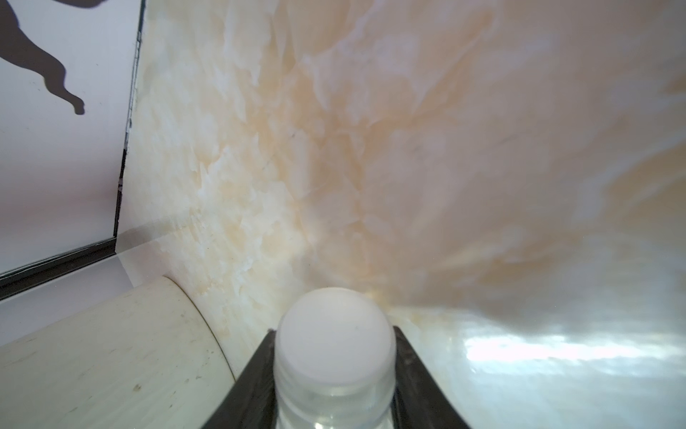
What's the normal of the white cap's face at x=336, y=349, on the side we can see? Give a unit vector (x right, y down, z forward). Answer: (0.04, -0.84, -0.55)
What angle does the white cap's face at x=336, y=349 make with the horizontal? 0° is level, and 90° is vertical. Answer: 84 degrees
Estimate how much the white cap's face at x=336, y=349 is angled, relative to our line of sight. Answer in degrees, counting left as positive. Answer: -2
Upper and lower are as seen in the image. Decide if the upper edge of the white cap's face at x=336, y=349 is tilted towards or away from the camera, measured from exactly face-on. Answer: away from the camera
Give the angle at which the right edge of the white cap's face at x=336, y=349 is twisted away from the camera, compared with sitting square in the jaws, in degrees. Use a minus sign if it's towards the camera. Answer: 1
